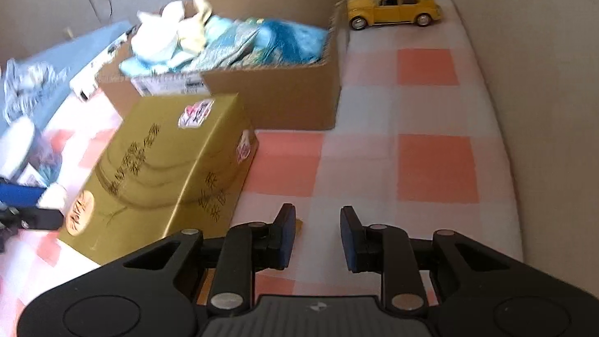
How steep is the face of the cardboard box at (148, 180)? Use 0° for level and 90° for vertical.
1°
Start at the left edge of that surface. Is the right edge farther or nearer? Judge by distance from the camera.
nearer
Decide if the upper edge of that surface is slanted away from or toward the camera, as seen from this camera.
away
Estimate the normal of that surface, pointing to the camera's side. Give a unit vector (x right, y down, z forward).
x=-0.19, y=-0.56, z=-0.81
